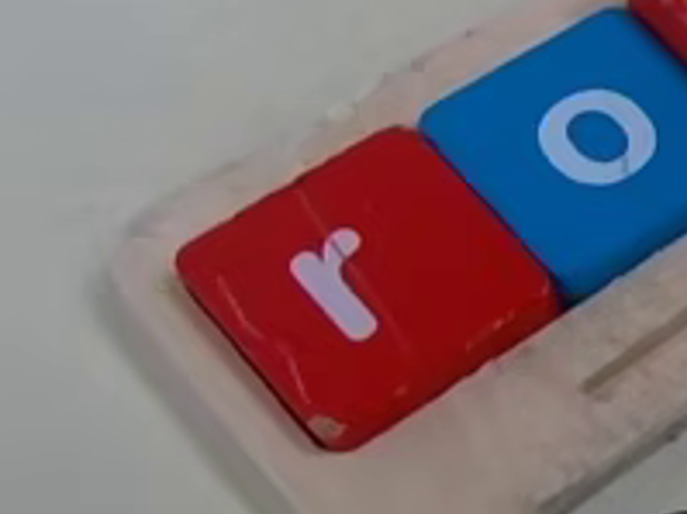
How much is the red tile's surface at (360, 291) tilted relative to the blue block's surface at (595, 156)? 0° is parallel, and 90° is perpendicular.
2°.
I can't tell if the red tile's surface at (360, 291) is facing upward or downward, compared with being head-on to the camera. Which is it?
Up.
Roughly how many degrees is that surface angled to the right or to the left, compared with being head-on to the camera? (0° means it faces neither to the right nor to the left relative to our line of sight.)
17° left.
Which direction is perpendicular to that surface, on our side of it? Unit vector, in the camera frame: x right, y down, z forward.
(-0.27, -0.47, -0.84)
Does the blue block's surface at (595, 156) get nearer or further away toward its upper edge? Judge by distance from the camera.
Further away.
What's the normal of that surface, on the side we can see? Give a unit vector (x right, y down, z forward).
(-0.23, -0.47, -0.85)
